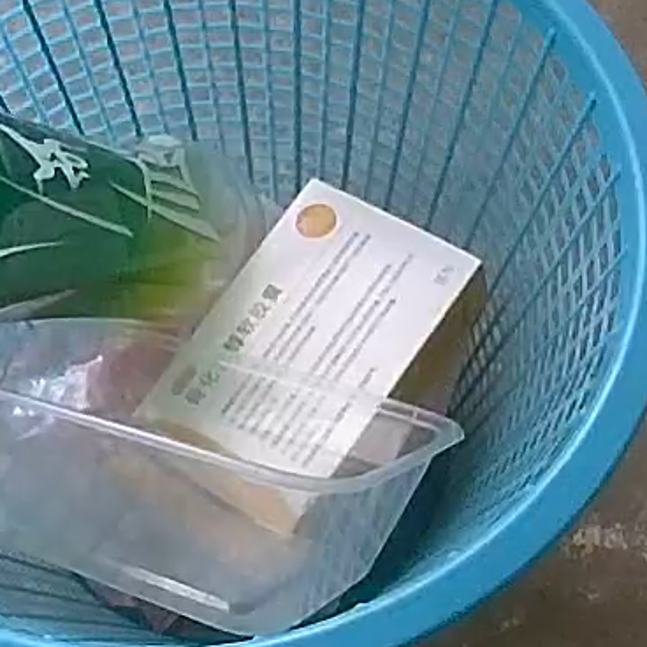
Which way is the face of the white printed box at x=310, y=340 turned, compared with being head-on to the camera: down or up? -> up
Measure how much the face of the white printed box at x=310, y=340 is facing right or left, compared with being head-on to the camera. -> 13 degrees left
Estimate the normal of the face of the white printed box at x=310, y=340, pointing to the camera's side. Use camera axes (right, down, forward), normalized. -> [-0.19, -0.45, -0.87]
